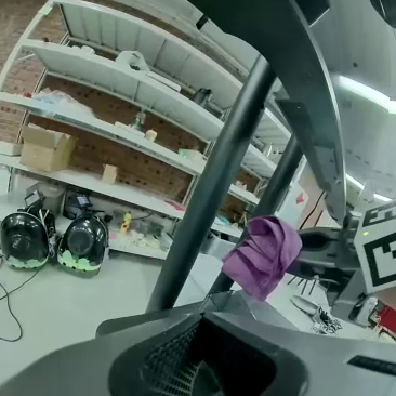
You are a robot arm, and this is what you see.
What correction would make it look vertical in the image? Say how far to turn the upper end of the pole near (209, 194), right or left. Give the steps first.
Ends: upper (270, 60); lower (155, 316)
Result: Turn it left by 24°.

